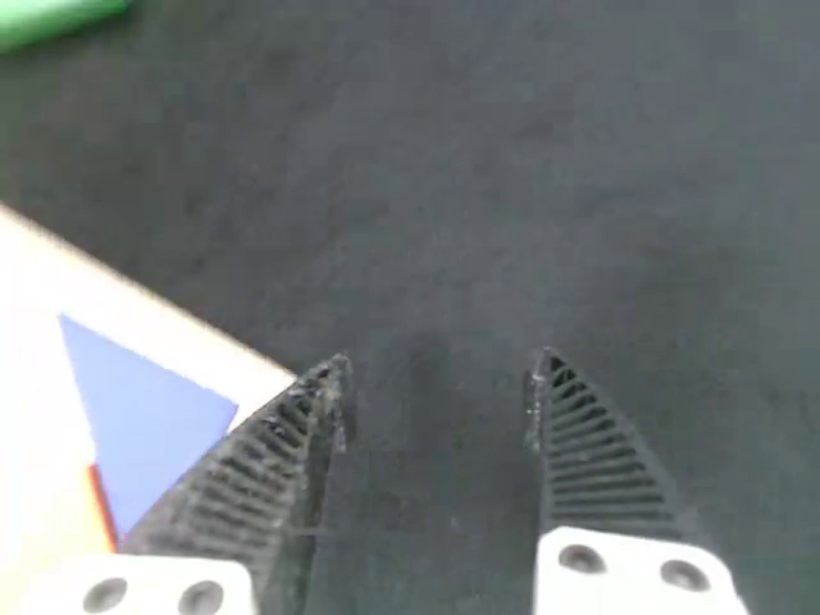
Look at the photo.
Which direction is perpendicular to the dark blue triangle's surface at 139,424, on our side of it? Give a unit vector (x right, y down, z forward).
[0.17, -0.05, -0.98]

